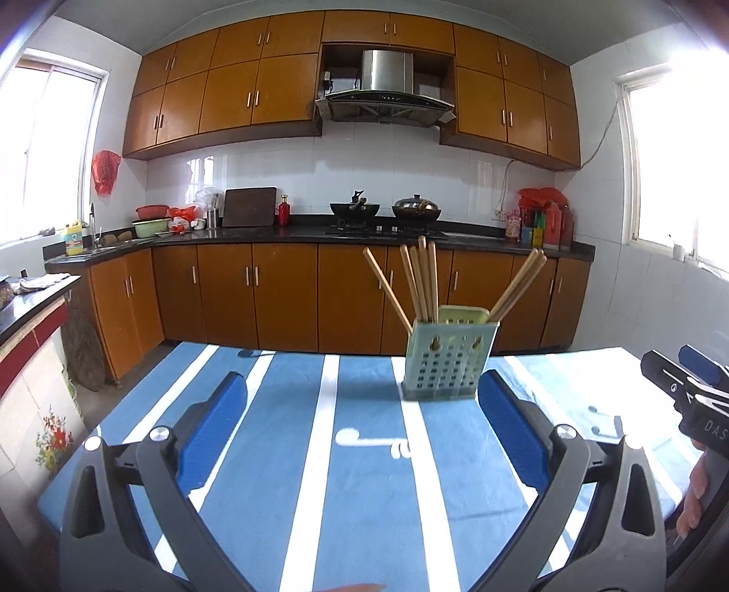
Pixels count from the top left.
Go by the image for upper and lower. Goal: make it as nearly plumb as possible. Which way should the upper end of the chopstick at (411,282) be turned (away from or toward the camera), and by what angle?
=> turn it 27° away from the camera
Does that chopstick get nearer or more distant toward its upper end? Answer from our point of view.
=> nearer
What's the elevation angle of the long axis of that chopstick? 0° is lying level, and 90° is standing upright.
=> 60°
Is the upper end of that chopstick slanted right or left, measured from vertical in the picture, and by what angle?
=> 13° left
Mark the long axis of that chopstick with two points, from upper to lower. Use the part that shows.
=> (402,244) and (419,320)
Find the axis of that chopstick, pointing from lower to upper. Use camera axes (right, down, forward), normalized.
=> [-0.28, -0.73, -0.63]
